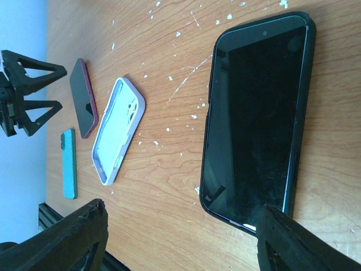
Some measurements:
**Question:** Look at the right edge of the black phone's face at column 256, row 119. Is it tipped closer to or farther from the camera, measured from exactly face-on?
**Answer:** closer to the camera

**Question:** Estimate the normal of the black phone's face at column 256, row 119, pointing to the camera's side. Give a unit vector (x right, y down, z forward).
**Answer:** x=-0.74, y=0.00, z=-0.68

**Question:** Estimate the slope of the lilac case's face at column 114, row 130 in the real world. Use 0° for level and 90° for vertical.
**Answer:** 1 degree

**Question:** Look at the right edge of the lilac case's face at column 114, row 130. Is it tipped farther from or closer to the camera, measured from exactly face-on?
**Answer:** closer to the camera

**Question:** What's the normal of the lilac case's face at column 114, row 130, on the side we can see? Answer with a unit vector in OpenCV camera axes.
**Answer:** x=-0.71, y=0.00, z=-0.70

